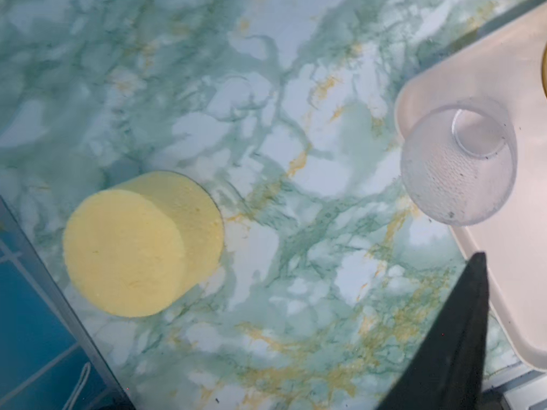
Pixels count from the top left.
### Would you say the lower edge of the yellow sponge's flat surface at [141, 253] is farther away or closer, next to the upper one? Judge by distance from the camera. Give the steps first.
Normal (right, down, forward): x=-0.56, y=0.39, z=-0.73
Result: farther away

